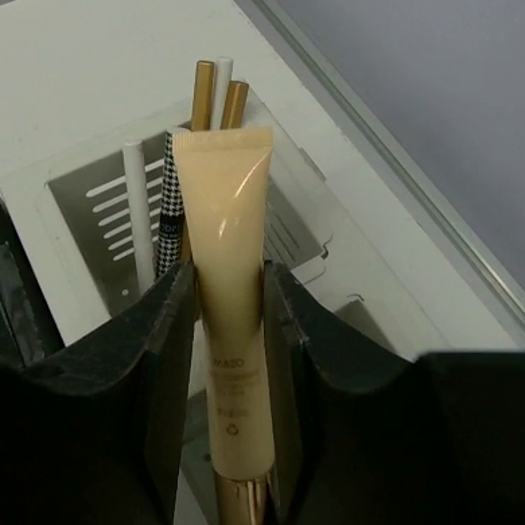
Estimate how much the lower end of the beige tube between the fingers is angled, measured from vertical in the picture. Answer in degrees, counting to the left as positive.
-4

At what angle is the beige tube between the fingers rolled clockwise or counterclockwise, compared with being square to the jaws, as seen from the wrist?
4 degrees CCW.

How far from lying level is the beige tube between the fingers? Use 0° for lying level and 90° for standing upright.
45 degrees.

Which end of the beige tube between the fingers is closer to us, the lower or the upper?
Upper.

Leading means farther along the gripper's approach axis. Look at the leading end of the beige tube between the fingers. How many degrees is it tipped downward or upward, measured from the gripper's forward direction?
57 degrees up.

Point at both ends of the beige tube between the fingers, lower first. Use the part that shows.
244,482 and 219,131

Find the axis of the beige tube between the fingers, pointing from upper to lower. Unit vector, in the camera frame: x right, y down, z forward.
x=0.04, y=0.92, z=0.38

